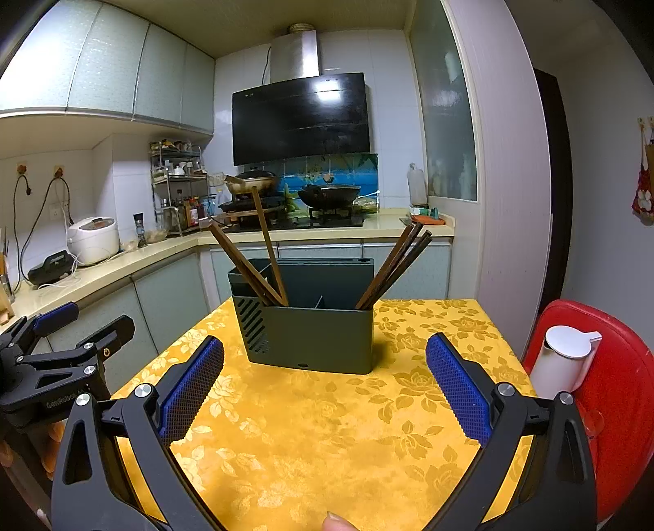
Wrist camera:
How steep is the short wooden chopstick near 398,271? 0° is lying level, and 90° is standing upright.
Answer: 52 deg.
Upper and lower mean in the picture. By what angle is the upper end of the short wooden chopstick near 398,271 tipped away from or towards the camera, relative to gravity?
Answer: Towards the camera by 17 deg.
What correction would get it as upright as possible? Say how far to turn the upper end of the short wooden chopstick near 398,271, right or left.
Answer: Turn it left by 35 deg.
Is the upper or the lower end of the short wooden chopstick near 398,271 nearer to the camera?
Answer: The upper end.
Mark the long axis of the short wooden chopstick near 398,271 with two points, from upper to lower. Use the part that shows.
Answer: 430,233 and 365,308
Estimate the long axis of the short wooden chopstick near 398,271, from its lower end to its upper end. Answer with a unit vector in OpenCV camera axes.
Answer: (0.43, -0.68, -0.60)
